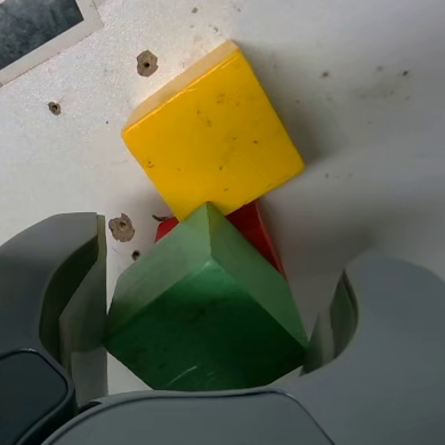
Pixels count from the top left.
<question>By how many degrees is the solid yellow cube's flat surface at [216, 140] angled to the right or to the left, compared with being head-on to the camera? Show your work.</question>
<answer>Normal (right, down, forward): x=0.08, y=0.38, z=-0.92
Result: 4° right</answer>
